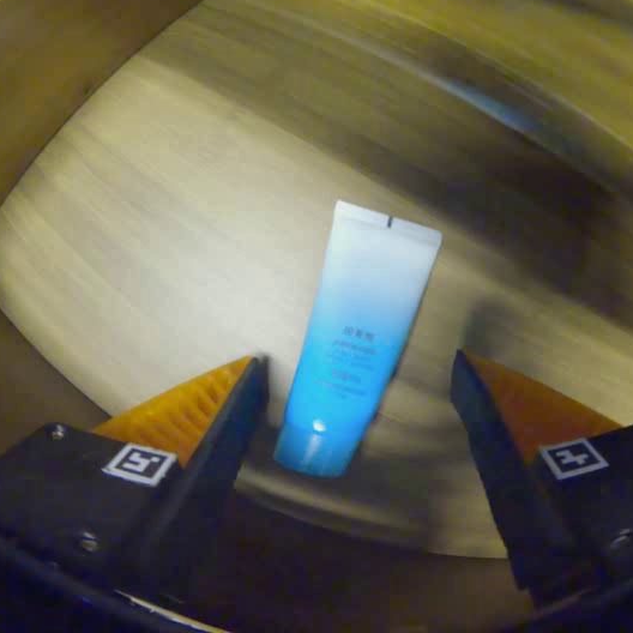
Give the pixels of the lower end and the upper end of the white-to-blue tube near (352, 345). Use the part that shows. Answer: (306, 474) and (394, 213)
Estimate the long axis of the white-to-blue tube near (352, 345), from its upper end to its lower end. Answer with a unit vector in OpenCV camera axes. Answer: x=-0.28, y=0.96, z=0.06
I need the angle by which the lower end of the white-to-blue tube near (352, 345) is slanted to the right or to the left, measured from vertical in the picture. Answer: left by 19°
